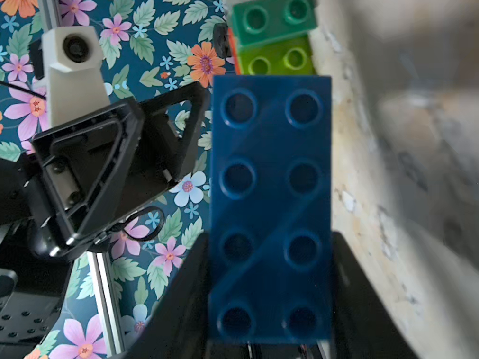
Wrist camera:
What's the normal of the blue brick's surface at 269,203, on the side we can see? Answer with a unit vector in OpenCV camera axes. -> [-0.08, 0.20, -0.98]
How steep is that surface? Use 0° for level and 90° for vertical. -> 82°.
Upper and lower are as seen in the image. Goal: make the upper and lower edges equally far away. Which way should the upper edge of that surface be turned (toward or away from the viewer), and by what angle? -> Turn it away from the viewer by 15°.
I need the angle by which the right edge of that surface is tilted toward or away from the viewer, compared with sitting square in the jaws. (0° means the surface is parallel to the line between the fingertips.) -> 0°.
